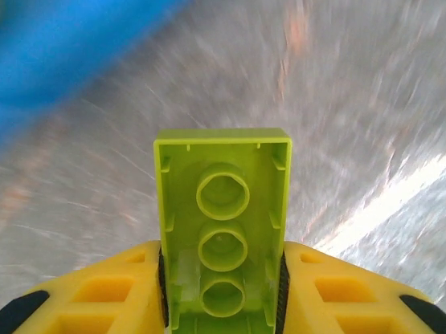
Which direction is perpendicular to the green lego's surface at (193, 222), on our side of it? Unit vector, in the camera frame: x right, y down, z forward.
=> [0.05, 0.31, -0.95]
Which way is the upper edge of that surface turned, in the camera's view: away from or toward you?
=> Toward me.
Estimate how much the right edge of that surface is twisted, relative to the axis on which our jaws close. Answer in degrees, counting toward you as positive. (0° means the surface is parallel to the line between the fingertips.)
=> -3
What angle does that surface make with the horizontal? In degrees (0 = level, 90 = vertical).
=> 6 degrees.
